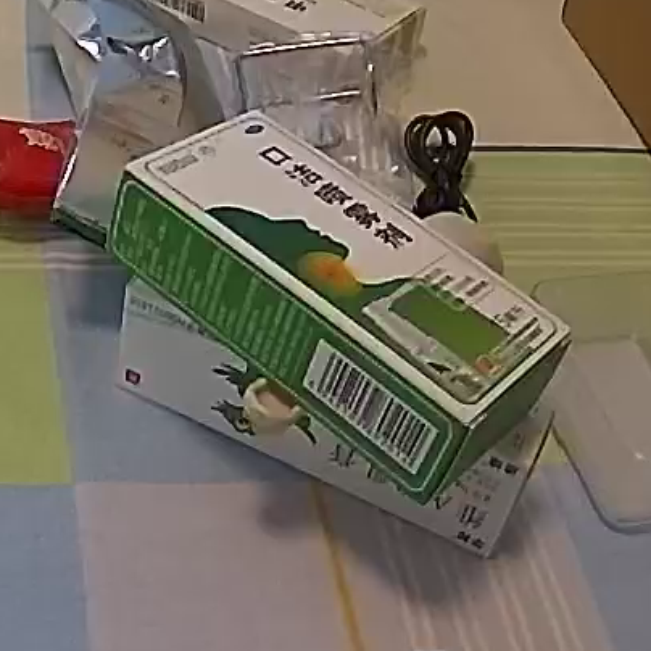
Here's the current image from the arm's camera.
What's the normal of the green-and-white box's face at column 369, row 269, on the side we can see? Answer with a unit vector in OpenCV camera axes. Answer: x=0.28, y=-0.72, z=-0.63
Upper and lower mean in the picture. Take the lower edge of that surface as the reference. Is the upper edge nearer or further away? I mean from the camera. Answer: Further away
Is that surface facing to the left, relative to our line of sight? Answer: Nope
